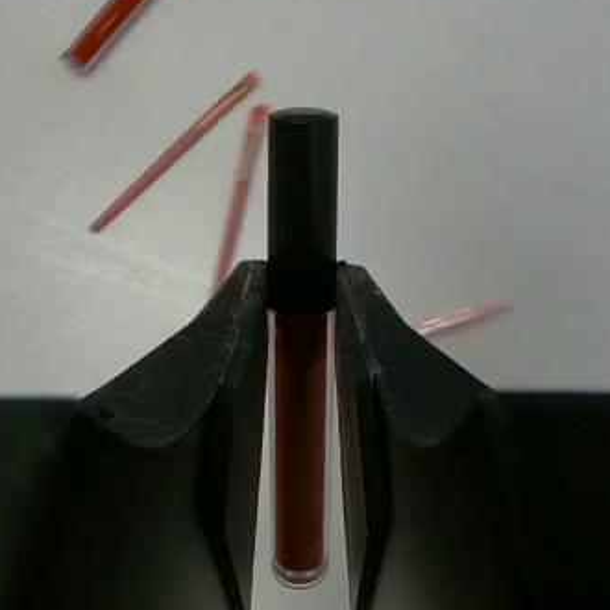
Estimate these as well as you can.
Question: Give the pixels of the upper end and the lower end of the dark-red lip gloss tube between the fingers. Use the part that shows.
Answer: column 298, row 109 and column 301, row 586

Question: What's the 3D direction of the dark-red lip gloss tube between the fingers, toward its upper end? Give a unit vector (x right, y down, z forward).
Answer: x=0.00, y=-0.96, z=-0.27

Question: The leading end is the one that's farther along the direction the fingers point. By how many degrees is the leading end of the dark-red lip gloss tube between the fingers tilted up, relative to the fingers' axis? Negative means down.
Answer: 47

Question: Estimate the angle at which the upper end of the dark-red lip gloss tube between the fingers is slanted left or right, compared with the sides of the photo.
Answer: 0°

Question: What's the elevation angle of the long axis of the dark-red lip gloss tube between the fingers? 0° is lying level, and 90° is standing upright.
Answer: 23°

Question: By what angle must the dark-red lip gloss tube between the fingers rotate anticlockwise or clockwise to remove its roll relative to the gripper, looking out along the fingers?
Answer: 0°

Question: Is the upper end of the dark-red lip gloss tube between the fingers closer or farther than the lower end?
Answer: closer

